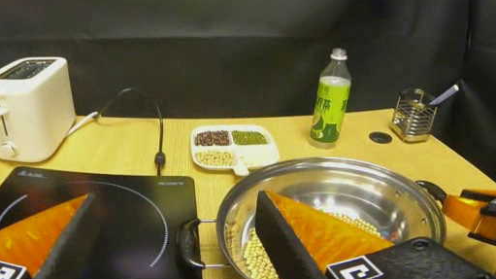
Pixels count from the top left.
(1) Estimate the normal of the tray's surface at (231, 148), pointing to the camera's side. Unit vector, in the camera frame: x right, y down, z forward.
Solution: [0.03, -0.83, -0.56]
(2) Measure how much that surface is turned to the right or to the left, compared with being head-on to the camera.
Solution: 0 deg
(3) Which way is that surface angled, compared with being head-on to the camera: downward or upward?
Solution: upward
